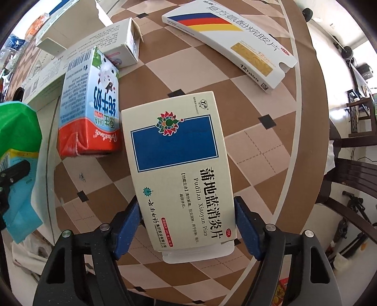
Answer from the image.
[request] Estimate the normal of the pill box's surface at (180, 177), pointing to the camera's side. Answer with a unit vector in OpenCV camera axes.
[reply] x=0.00, y=0.03, z=-1.00
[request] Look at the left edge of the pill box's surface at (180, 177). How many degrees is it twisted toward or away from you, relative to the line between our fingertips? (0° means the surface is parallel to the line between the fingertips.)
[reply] 0°
